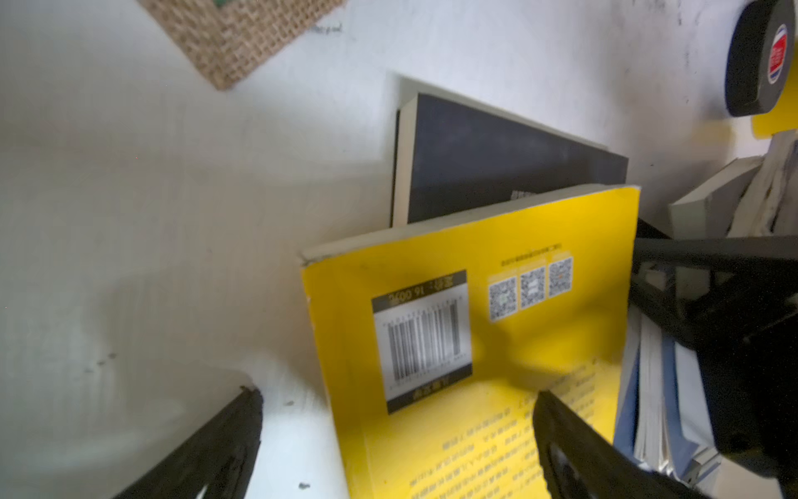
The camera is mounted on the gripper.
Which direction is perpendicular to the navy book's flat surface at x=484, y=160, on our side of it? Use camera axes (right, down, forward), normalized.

x=0.45, y=0.25, z=-0.86

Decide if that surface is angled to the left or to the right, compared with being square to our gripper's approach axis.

To the right

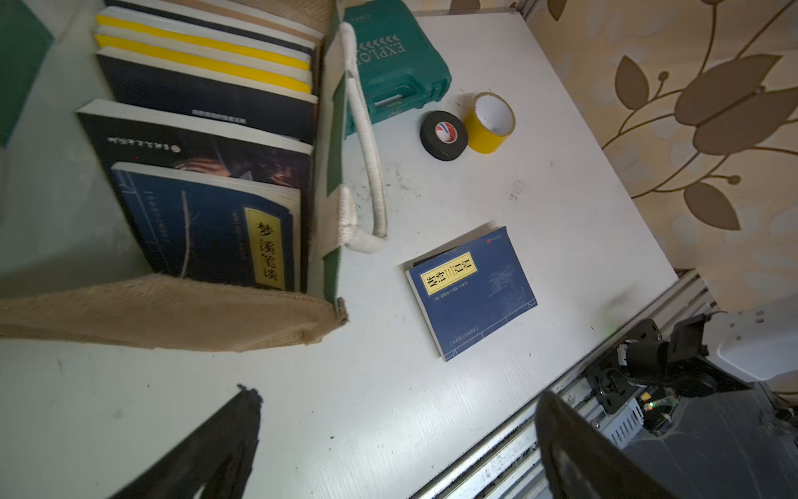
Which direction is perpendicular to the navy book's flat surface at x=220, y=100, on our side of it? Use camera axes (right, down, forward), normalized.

x=0.16, y=0.64, z=-0.76

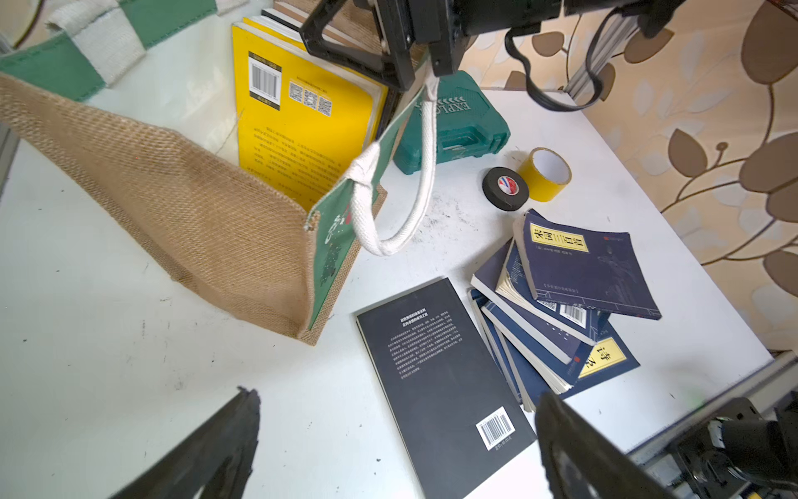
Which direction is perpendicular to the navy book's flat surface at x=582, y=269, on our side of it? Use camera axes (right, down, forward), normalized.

x=0.19, y=-0.55, z=-0.81

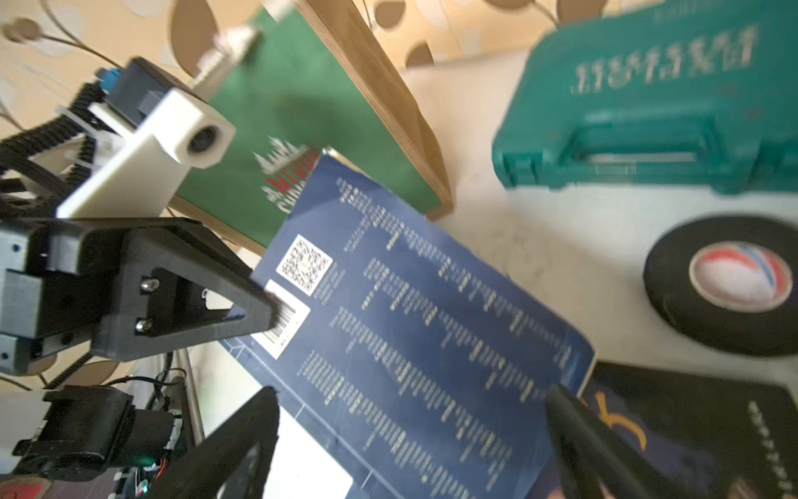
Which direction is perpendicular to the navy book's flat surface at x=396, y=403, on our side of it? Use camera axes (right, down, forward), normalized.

x=-0.16, y=-0.19, z=-0.97

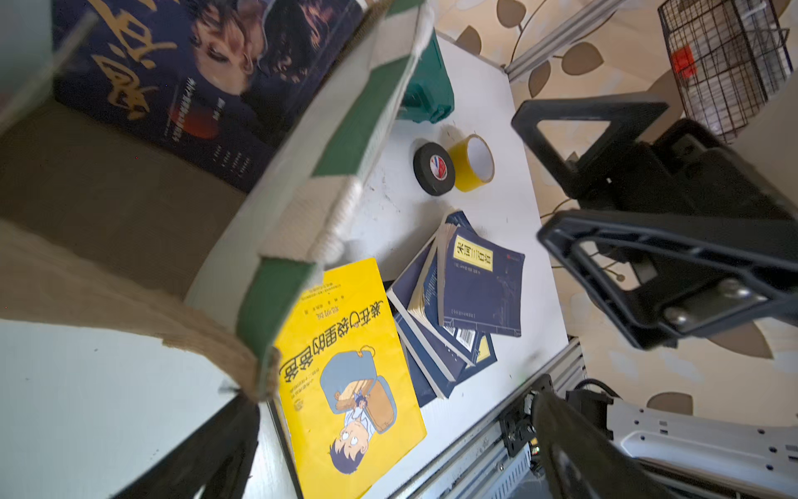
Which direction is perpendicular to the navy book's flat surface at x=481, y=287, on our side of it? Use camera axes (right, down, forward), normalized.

x=0.60, y=-0.16, z=-0.79

